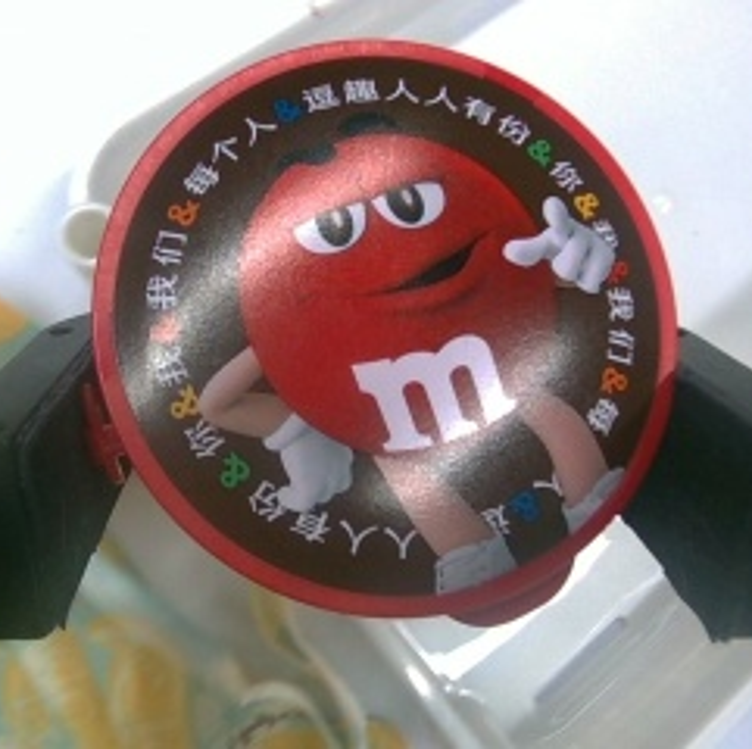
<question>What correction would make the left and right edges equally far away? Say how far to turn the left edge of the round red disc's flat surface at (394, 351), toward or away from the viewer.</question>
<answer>turn it away from the viewer by 14 degrees</answer>
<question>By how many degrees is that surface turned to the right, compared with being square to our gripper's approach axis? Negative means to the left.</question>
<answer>7</answer>
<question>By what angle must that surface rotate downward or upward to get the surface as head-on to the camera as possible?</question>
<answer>turn it downward by 12 degrees</answer>
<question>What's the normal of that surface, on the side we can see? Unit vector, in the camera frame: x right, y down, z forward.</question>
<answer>[0.21, -0.16, -0.96]</answer>
